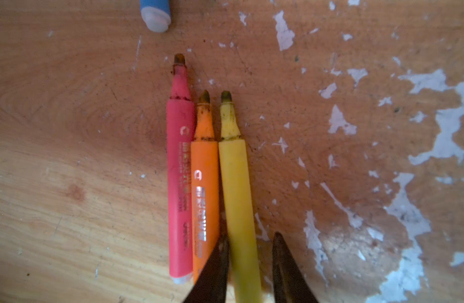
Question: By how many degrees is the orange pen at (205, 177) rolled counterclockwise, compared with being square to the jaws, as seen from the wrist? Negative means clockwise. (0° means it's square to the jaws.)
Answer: 0

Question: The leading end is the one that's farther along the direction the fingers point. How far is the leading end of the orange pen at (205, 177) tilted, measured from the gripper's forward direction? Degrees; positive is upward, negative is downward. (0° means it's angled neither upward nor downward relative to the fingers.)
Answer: 63

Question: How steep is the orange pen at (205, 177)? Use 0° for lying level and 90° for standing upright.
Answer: 3°.

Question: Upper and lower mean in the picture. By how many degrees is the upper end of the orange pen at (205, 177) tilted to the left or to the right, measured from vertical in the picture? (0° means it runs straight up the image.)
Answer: 0°.

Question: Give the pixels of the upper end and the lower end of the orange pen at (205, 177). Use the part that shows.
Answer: (205, 90) and (205, 280)

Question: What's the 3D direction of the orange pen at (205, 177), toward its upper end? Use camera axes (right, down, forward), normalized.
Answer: [0.00, -1.00, -0.03]

